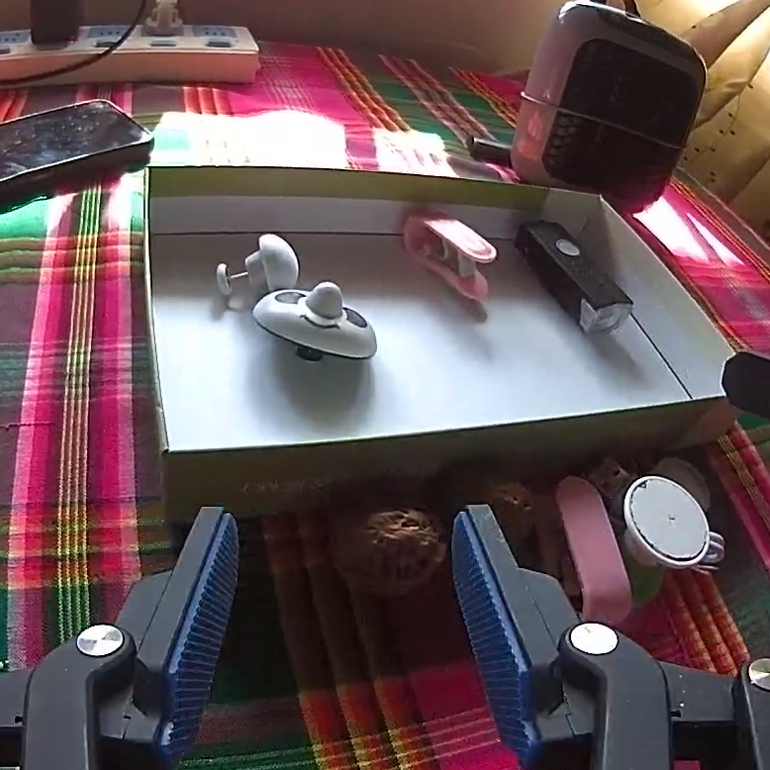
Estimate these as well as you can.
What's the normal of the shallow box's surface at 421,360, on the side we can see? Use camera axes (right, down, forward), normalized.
x=0.26, y=-0.66, z=-0.71
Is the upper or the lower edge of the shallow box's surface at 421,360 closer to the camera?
the lower edge
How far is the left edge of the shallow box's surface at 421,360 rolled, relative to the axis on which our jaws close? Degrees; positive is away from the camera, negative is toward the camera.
-11
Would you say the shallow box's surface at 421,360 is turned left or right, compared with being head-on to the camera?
right
